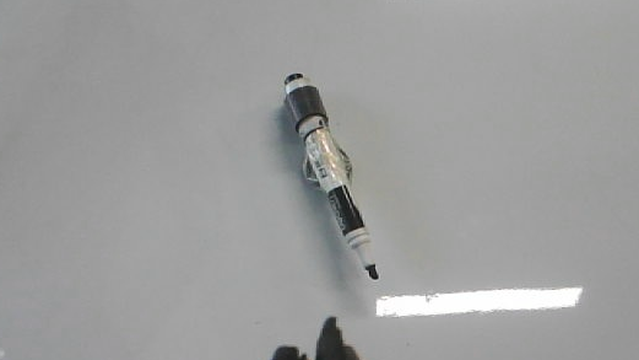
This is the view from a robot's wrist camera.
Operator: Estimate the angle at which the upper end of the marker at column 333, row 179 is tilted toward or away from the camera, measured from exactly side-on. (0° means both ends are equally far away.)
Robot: away by 18°
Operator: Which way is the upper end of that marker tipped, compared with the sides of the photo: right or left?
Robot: left
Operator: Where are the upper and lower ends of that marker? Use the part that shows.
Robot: column 290, row 74 and column 374, row 279
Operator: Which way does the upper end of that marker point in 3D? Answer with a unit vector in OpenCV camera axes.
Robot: (-0.36, -0.88, 0.31)
